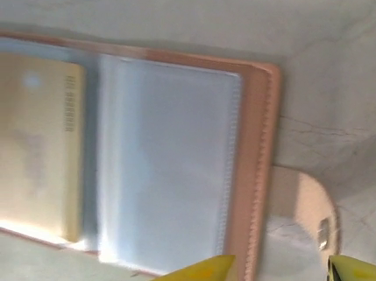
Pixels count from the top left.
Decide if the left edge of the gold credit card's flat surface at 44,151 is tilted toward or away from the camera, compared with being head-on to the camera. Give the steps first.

Normal (right, down, forward): x=-0.43, y=0.21, z=-0.88
Result: Away

